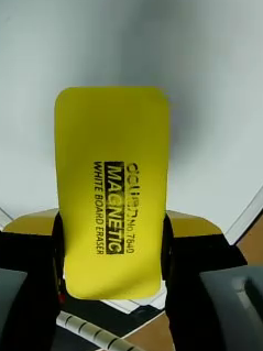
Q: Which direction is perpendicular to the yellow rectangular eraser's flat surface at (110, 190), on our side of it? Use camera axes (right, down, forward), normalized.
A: (0.08, 0.16, -0.98)
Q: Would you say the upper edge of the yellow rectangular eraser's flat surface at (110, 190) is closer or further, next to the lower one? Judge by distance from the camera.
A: closer
